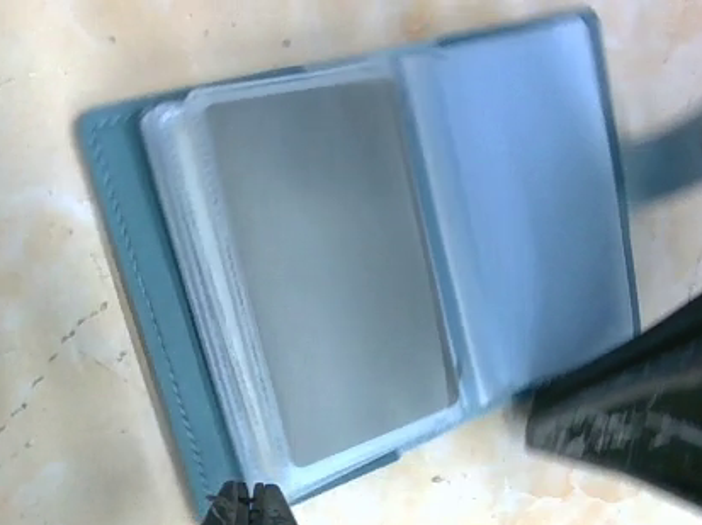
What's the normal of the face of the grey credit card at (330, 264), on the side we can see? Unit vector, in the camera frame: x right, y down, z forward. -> (0.51, -0.10, -0.86)
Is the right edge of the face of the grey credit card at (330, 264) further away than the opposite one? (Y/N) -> Y
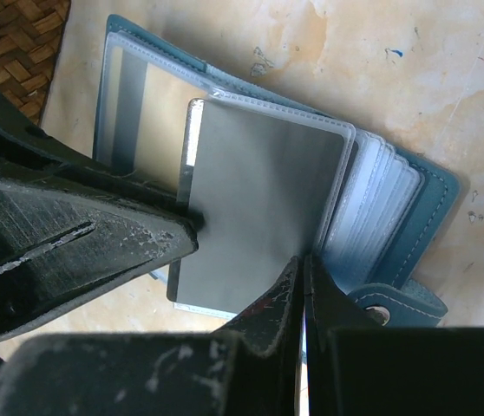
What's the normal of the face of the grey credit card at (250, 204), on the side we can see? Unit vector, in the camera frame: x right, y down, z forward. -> (-0.24, 0.35, -0.90)
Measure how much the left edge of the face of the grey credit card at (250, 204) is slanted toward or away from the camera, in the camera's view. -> away from the camera by 13°
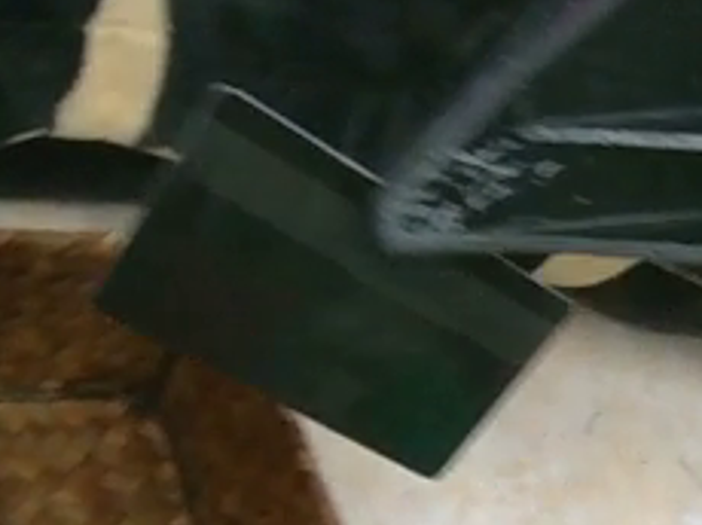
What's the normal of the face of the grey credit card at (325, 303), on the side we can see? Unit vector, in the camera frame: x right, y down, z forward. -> (0.08, 0.41, -0.91)
